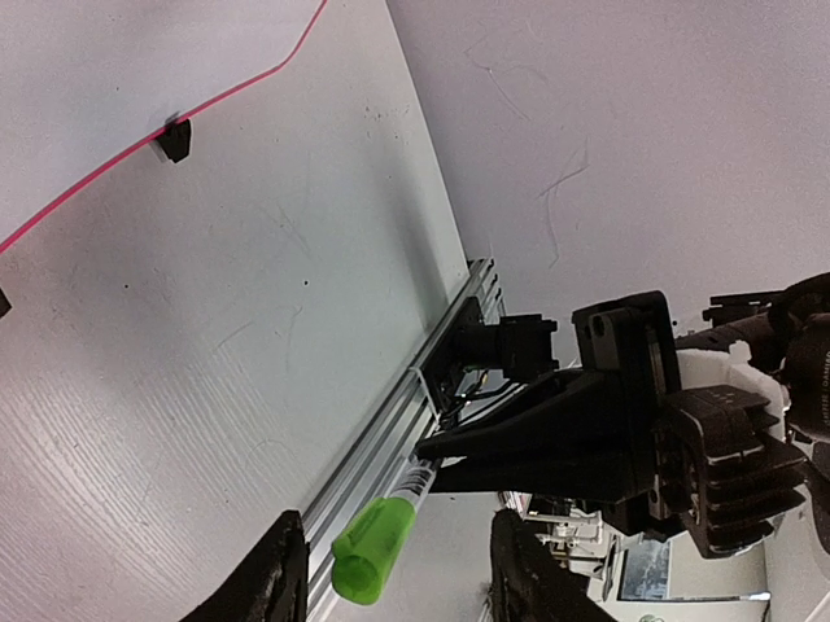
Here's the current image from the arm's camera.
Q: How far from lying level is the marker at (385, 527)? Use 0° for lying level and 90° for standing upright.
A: 18 degrees
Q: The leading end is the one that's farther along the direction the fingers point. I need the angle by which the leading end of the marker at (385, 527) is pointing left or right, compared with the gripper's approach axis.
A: 14 degrees right
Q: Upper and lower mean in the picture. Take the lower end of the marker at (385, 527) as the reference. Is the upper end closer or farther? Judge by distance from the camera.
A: farther
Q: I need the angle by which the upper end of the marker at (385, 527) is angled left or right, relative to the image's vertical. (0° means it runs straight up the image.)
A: 33 degrees right
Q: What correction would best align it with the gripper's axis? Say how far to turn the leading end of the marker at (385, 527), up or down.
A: turn it 30 degrees up
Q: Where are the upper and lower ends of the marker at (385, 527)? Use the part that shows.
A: (429, 458) and (339, 595)
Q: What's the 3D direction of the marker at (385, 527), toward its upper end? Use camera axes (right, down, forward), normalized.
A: (0.19, 0.06, 0.98)
